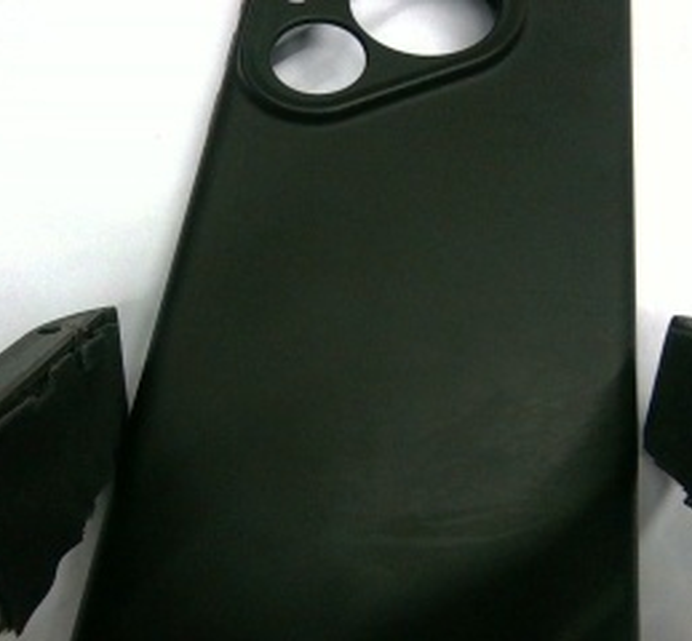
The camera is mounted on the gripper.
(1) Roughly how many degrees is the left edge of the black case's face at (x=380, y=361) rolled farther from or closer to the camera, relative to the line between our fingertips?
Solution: 1 degree farther from the camera
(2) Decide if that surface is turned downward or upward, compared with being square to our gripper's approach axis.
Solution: upward
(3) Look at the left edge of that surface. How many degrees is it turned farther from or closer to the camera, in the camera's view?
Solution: 4 degrees closer to the camera
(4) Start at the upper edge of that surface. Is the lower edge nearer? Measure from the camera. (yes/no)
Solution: yes
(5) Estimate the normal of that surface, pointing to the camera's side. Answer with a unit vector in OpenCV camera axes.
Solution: x=0.00, y=-0.28, z=-0.96
